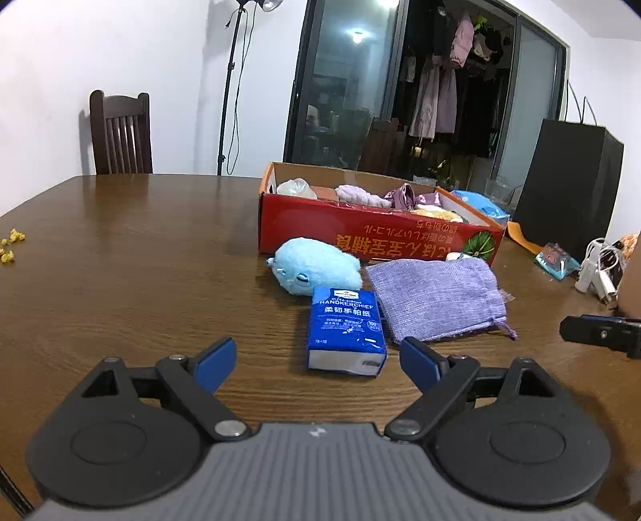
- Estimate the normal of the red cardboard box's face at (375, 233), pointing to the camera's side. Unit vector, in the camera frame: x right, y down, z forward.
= [0.10, 0.49, -0.87]
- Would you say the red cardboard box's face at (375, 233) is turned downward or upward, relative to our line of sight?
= Downward
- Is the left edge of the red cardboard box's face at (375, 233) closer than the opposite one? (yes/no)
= Yes
